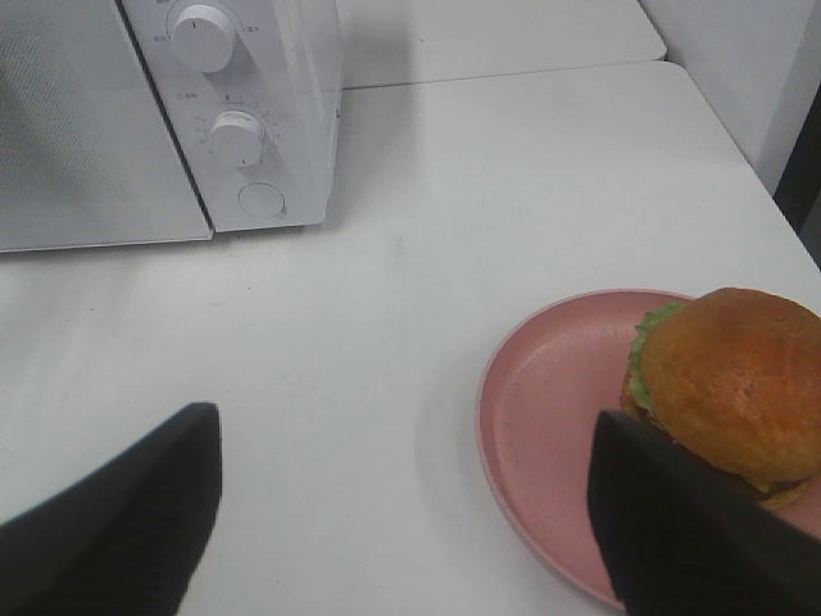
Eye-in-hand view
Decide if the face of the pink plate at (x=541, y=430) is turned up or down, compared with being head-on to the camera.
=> Up.
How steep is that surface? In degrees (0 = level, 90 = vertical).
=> 3 degrees.
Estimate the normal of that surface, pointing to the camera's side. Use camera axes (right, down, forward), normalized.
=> (-0.05, -0.64, -0.77)
